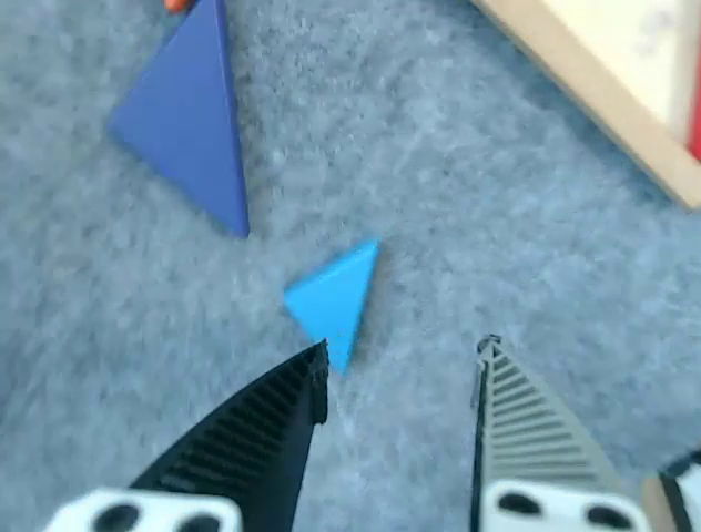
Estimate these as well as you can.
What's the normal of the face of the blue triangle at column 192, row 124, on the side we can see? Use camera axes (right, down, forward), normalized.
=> (0.04, 0.38, -0.92)
